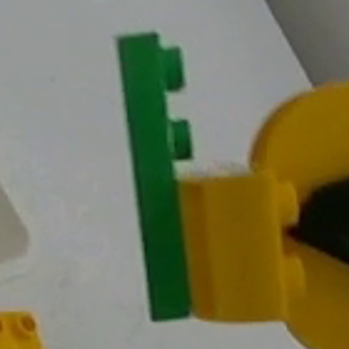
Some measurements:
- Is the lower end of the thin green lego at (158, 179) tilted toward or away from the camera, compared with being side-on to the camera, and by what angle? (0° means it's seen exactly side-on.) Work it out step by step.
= Ends: lower (170, 319); upper (146, 33)
Axis, upper to lower (right, down, forward): [0.09, 0.99, -0.12]
Result: Toward by 7°
